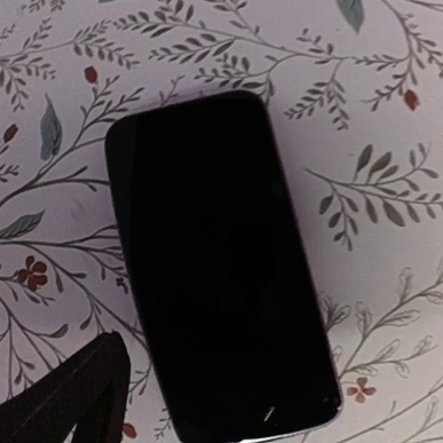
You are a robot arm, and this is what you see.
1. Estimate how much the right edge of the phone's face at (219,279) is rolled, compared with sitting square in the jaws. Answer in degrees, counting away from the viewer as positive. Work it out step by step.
Normal (right, down, forward): x=-0.07, y=-0.07, z=-1.00
Line between the fingertips: x=0.98, y=0.01, z=-0.18
Result: 6
